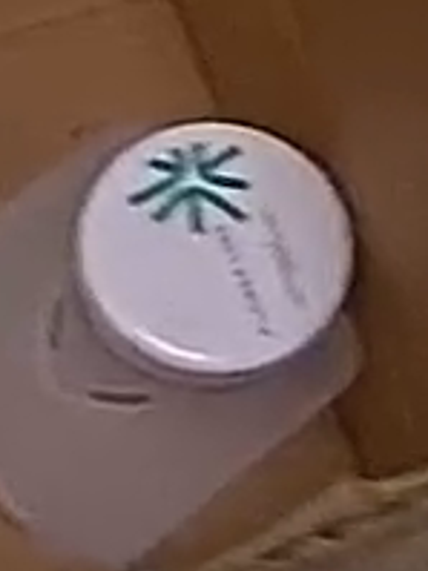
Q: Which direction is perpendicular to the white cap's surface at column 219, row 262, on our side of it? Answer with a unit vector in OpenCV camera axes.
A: x=0.08, y=-0.29, z=-0.95
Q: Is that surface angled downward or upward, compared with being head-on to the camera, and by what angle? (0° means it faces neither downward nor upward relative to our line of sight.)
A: up by 18 degrees
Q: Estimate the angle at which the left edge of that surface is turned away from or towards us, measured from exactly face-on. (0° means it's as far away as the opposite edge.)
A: towards by 5 degrees
